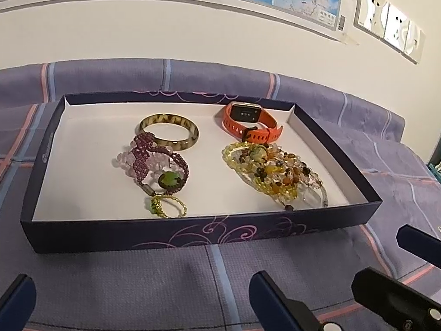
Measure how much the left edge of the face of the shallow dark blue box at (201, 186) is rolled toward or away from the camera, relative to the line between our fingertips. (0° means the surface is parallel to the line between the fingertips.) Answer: 2 degrees toward
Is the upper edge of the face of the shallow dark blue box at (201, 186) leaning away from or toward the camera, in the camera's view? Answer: away
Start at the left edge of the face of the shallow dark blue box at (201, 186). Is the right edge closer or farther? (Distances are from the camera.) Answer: farther
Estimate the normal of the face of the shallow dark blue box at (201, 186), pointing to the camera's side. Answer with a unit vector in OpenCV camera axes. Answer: (0.24, -0.77, -0.59)
